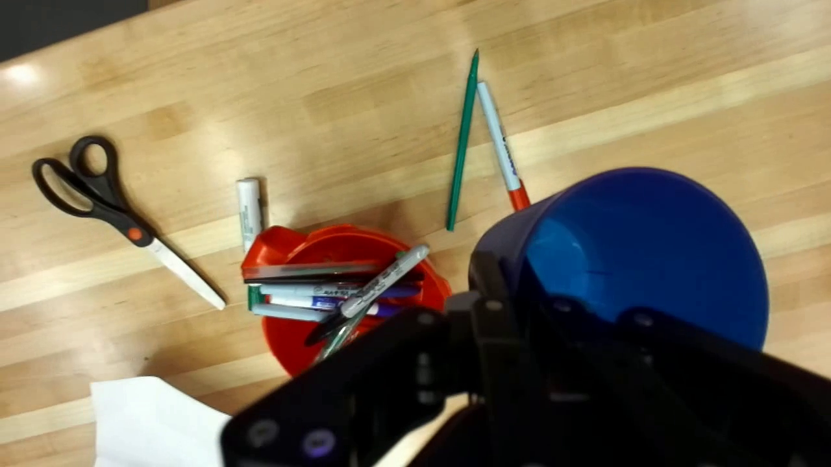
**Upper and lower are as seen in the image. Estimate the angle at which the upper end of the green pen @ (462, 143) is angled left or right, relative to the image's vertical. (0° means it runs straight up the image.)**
right by 9 deg

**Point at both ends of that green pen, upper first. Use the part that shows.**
(477, 48) and (449, 231)

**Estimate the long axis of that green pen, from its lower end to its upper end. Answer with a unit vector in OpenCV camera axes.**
(0.13, -0.97, -0.22)

